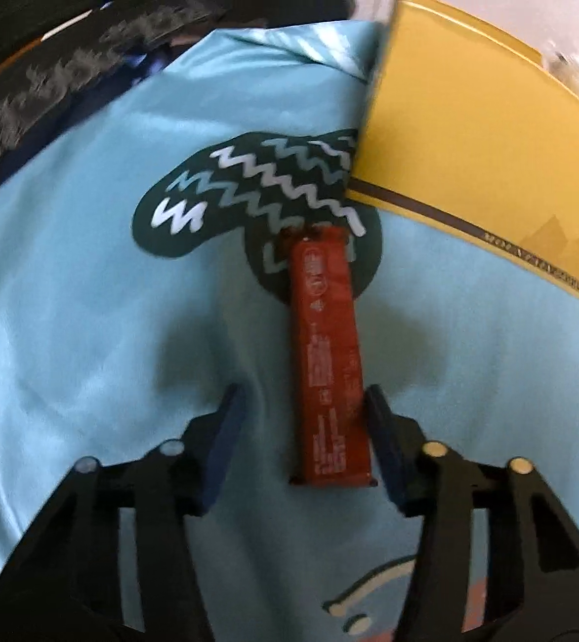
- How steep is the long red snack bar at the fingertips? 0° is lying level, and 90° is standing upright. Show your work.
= Ends: upper (315, 226); lower (336, 489)
Axis, lower to upper (right, down, forward): (-0.04, -0.92, 0.39)
Up: (0.09, -0.34, -0.94)
Result: 3°
